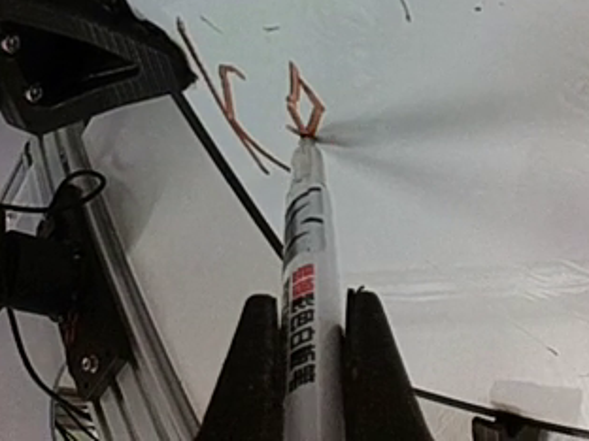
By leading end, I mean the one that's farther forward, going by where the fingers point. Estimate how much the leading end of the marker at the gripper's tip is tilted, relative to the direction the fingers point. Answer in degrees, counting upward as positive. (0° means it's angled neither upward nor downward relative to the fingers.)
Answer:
-16
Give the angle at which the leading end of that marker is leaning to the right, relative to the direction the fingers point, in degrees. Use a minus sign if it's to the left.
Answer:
-1
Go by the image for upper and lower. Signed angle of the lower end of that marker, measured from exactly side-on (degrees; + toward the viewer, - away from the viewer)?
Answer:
57
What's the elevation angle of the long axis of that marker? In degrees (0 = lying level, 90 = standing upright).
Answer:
30°.
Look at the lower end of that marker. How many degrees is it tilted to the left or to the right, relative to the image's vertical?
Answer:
0°.
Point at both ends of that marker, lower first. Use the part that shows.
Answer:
(312, 440) and (310, 136)
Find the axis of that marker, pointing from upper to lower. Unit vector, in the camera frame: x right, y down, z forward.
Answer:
(-0.02, 0.51, -0.86)
